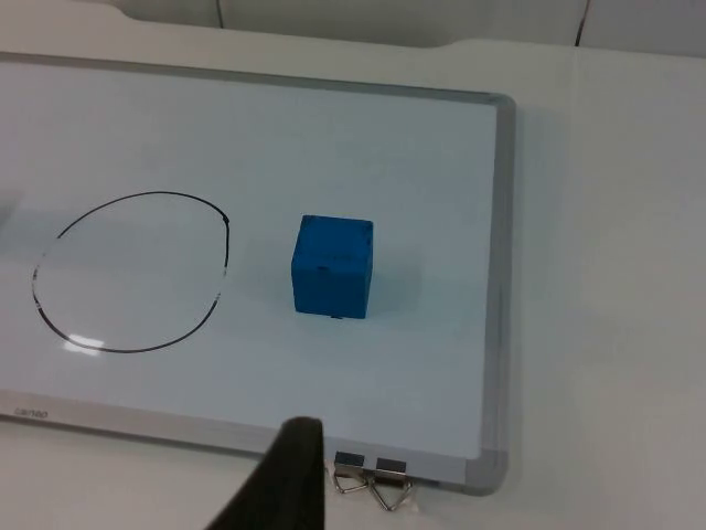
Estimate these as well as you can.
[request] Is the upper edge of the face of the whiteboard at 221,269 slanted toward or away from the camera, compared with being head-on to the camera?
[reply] away
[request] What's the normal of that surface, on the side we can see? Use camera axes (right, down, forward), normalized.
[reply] x=-0.02, y=-0.67, z=-0.75
